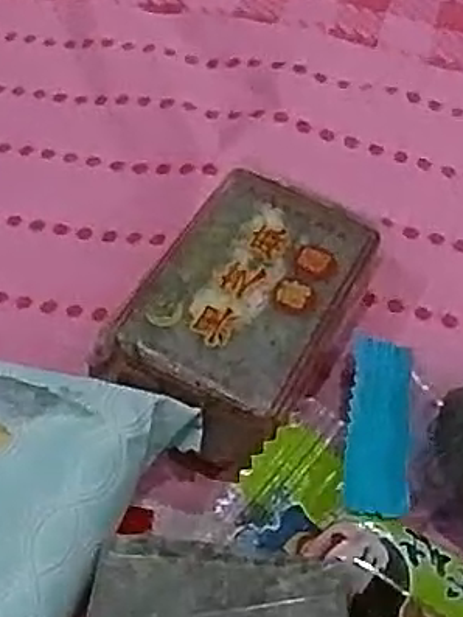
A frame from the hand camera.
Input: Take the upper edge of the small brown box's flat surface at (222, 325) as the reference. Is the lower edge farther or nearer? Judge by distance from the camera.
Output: nearer
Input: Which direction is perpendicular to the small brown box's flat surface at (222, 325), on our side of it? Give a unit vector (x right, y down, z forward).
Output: [0.11, -0.58, -0.81]
